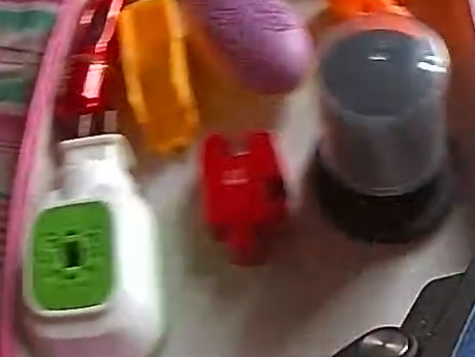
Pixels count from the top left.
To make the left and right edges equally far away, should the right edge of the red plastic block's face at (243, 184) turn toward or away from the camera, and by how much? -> Turn it 15 deg away from the camera.
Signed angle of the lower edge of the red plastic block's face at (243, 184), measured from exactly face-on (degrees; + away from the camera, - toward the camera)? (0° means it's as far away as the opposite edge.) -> -31
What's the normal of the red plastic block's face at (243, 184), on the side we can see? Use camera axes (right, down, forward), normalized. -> (-0.23, -0.51, -0.83)
